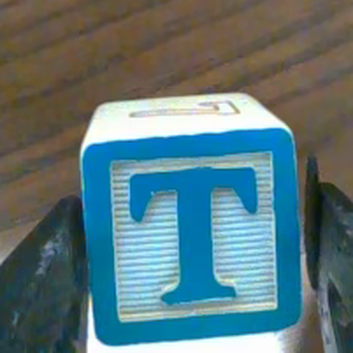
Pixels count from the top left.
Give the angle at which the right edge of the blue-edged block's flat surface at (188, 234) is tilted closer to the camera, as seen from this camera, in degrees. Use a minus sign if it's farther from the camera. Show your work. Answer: Normal (right, down, forward): x=0.06, y=0.25, z=-0.97
Result: -5
